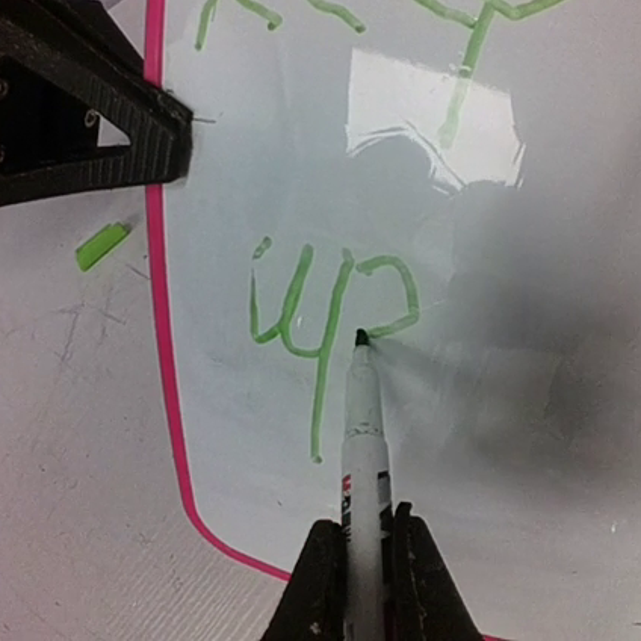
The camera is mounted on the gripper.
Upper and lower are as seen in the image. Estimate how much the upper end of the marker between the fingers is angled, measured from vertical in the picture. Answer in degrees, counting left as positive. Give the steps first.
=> Ends: upper (362, 330); lower (370, 640)
Result: 2
